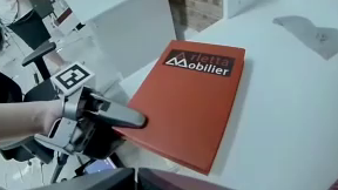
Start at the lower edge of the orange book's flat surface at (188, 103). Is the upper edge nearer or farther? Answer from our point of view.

farther

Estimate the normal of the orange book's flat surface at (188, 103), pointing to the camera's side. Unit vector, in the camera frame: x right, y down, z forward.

x=-0.17, y=-0.59, z=-0.79

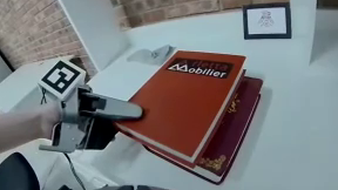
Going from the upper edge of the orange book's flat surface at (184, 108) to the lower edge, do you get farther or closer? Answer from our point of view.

closer

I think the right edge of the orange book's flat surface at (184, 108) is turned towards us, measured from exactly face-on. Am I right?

yep

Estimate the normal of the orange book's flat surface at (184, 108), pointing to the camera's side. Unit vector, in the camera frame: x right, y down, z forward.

x=-0.29, y=-0.70, z=-0.65

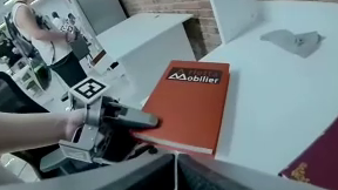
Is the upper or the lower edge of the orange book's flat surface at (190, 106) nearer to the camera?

lower

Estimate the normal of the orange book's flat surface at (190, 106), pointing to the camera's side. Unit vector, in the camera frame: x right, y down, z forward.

x=-0.16, y=-0.67, z=-0.73

